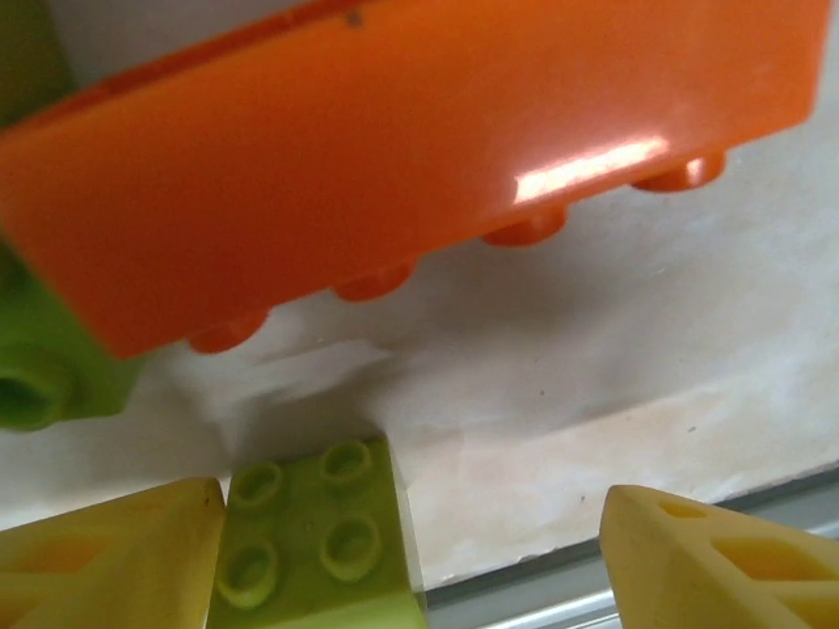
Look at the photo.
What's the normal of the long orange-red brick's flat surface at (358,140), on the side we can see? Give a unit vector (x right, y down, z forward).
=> (0.16, 0.55, -0.82)
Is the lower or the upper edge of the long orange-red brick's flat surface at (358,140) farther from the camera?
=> lower
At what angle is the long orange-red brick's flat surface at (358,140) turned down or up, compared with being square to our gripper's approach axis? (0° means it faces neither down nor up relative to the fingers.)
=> down by 8 deg
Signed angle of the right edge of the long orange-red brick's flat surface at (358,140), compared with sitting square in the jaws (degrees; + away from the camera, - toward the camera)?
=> 9
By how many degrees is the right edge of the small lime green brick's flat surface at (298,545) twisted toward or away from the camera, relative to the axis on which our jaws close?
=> toward by 9 deg
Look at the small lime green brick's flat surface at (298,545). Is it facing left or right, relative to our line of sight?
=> left
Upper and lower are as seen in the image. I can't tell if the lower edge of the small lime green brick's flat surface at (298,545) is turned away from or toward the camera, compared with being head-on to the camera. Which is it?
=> toward
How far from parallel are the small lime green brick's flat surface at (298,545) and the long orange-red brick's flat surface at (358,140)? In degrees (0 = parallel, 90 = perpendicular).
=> 88 deg
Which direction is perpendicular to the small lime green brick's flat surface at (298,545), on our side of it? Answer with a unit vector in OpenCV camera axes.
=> (-0.15, -0.79, -0.59)
